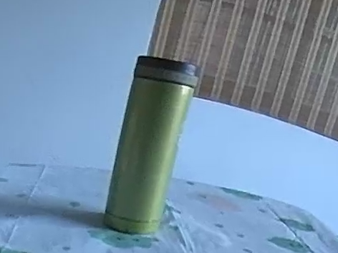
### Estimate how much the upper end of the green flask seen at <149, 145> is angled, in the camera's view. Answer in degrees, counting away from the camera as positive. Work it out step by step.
Ends: upper <171, 59>; lower <130, 233>
Axis, lower to upper (right, down, forward): [0.22, -0.97, -0.08]
Result: -8

